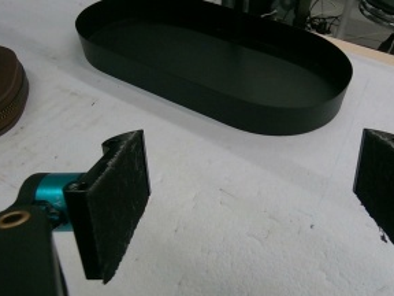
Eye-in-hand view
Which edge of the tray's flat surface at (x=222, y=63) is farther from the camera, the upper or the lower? upper
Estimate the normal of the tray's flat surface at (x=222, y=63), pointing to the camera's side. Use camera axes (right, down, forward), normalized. (-0.02, -0.69, -0.72)
